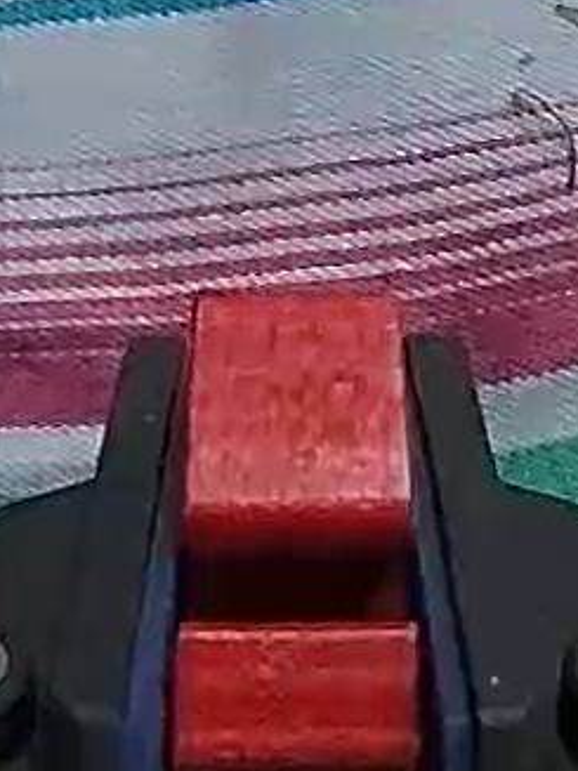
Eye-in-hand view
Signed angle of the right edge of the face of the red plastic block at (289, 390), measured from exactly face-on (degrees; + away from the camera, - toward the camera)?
-1
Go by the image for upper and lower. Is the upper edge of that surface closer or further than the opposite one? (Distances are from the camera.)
Further
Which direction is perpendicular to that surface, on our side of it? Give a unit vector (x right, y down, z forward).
[-0.02, -0.56, -0.83]
